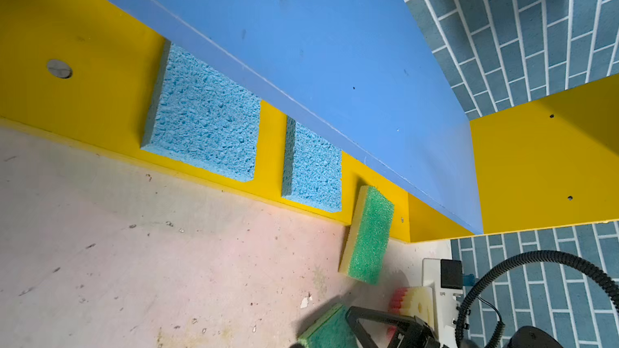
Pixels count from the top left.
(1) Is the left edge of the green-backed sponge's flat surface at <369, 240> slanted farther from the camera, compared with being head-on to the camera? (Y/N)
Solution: N
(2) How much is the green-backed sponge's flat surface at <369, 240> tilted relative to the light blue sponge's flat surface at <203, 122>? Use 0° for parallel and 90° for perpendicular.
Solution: 7°
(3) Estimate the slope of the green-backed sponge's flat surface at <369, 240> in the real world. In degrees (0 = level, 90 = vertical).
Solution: 7°
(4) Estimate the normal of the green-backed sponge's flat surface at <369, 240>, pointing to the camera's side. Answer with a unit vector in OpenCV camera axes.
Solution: [0.67, -0.11, -0.73]
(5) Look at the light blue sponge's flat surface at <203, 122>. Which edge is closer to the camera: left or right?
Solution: The left edge
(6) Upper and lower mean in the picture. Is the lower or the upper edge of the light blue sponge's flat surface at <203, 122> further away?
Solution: The upper edge
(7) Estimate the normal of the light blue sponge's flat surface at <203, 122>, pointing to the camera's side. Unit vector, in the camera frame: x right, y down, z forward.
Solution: [0.69, -0.21, -0.69]
